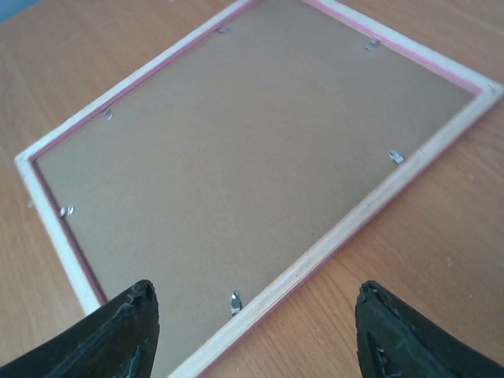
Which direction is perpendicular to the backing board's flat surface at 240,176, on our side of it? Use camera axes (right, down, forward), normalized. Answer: [-0.17, -0.41, -0.90]
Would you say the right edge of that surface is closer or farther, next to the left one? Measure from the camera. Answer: Closer.
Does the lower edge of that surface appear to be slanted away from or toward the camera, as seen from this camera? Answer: Toward the camera.
